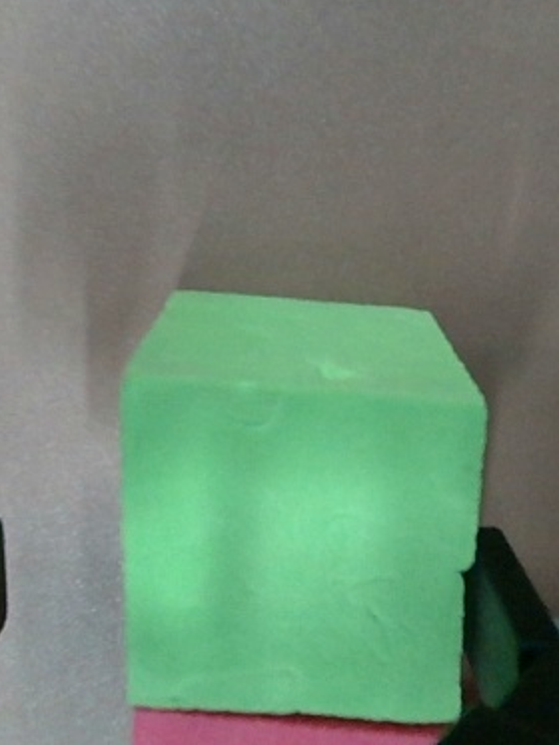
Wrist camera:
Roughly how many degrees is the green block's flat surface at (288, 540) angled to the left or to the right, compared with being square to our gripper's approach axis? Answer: 0 degrees
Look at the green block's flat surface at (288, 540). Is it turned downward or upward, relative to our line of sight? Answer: down
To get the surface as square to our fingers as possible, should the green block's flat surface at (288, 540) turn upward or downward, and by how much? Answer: turn it 5 degrees up
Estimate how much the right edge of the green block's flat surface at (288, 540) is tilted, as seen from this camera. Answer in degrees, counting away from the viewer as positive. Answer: 1
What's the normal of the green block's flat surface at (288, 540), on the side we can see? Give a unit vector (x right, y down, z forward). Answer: x=0.00, y=0.30, z=-0.95
